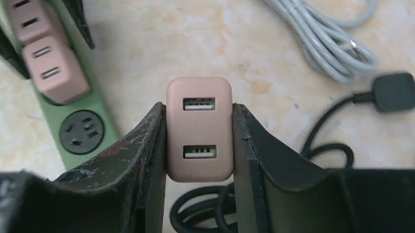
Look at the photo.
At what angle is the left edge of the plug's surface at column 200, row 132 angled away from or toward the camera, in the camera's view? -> away by 1 degree
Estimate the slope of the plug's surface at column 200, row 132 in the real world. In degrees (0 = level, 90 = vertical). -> 8 degrees
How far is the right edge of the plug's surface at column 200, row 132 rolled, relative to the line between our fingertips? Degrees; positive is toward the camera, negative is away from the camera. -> -1
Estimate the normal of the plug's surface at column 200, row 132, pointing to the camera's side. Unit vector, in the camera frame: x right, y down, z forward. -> [0.01, -0.03, -1.00]
